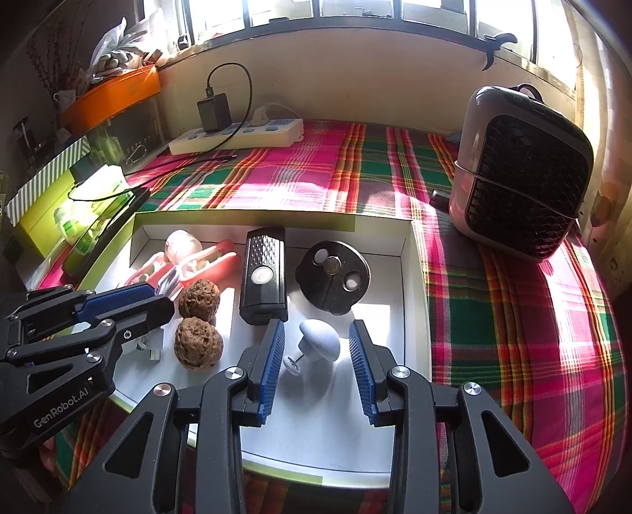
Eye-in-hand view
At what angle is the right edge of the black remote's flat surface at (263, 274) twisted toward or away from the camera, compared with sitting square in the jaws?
Toward by 4 deg.

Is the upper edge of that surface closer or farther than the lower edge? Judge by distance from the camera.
Farther.

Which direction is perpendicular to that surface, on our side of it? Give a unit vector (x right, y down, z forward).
x=-0.07, y=-0.65, z=-0.76

